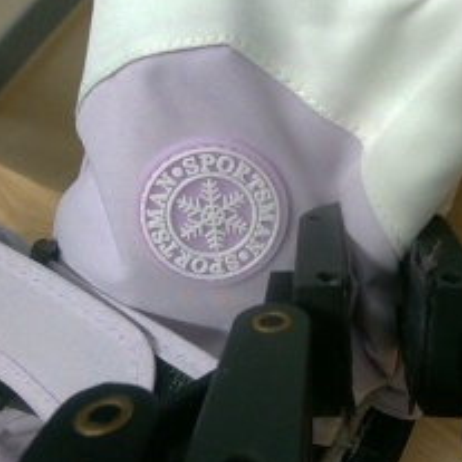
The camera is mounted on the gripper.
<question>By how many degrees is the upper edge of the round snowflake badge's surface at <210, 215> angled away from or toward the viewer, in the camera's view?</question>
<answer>toward the viewer by 16 degrees</answer>
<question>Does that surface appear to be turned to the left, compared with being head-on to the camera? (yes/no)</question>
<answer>yes</answer>
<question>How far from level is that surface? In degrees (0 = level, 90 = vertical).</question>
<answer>49 degrees</answer>
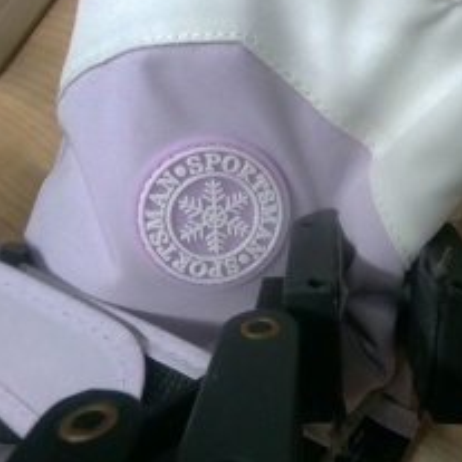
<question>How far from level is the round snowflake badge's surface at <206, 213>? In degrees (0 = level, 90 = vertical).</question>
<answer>45 degrees</answer>
